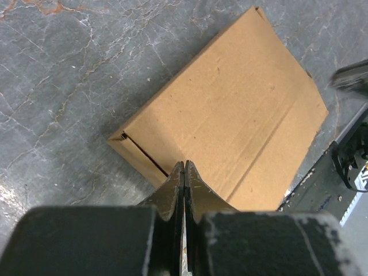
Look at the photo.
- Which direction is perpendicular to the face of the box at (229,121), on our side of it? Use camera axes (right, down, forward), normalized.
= (0.40, -0.14, -0.91)
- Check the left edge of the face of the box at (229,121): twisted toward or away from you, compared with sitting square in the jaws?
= Toward.
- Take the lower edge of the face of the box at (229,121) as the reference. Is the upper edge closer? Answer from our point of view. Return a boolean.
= False
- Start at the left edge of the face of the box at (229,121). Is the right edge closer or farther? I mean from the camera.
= Farther.
